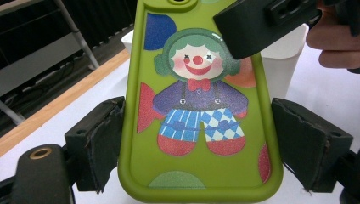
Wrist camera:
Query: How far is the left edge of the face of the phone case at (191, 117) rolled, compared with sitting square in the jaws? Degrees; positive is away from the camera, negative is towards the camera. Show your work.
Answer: Normal (right, down, forward): x=0.01, y=-0.37, z=-0.93
Line between the fingertips: x=1.00, y=0.00, z=0.00
Result: 0
